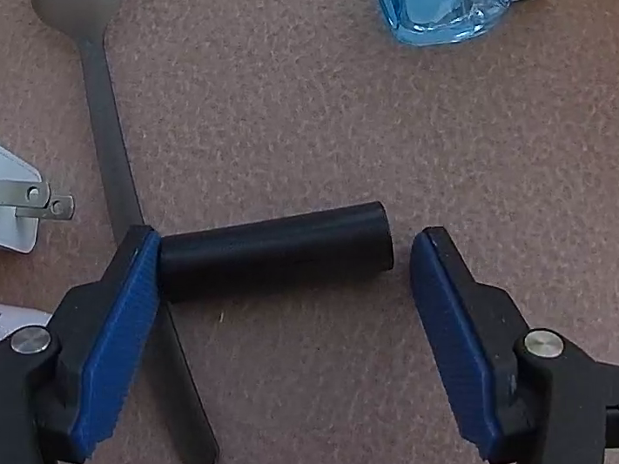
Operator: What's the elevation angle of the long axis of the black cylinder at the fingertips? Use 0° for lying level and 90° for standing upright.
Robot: 1°
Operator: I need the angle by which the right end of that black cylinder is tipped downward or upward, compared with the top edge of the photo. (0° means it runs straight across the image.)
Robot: 9° upward
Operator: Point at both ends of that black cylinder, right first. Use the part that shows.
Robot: [390, 234] and [156, 272]
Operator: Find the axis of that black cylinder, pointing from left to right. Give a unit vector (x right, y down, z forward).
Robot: [0.98, -0.18, 0.01]
